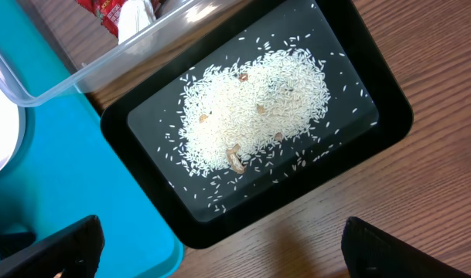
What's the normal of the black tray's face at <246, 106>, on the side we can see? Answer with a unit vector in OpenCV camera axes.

(-0.02, 0.19, -0.98)

